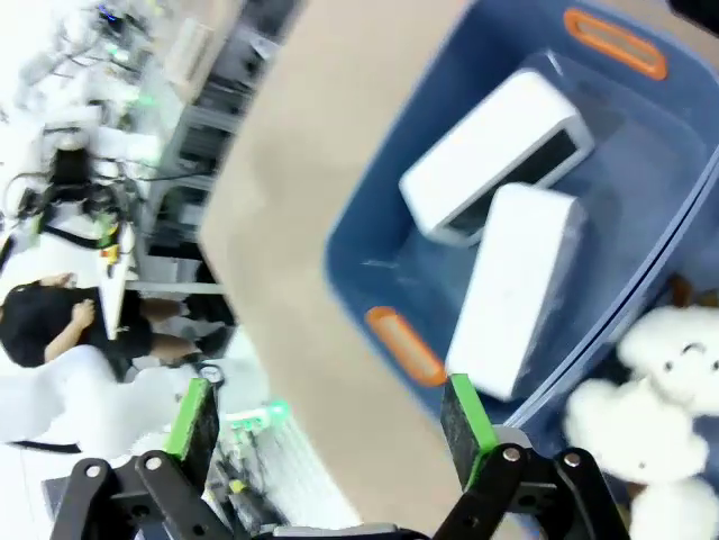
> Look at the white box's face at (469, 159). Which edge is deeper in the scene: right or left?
left
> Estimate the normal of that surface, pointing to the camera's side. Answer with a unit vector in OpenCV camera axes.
[-0.68, -0.05, -0.73]
